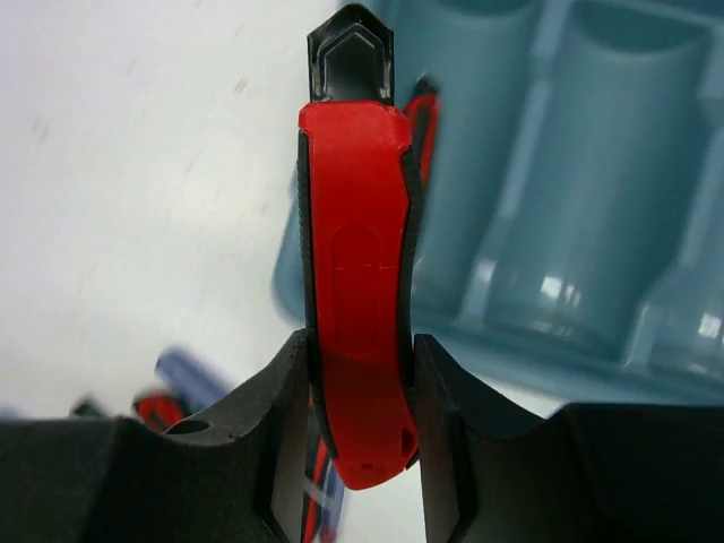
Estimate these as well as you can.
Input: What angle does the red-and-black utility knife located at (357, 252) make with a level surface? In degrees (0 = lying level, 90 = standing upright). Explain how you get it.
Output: Ends: upper (354, 5); lower (360, 489)
Axis, lower to upper (right, down, forward): x=-0.01, y=-0.89, z=-0.45
Up: x=-0.10, y=0.00, z=-0.99
Result: 27 degrees
